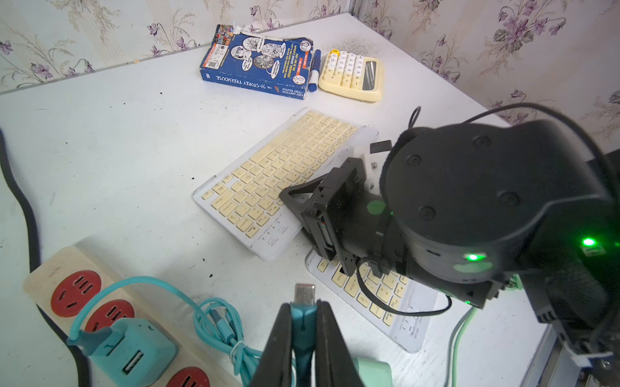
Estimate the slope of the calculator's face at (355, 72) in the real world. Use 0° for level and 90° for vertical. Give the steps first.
Normal (right, down, forward): x=0.13, y=-0.49, z=-0.86
Up: x=0.13, y=-0.51, z=-0.85
Result: 1 degree

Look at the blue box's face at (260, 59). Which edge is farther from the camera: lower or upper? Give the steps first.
Normal (right, down, forward): x=0.11, y=-0.43, z=-0.90
Result: upper

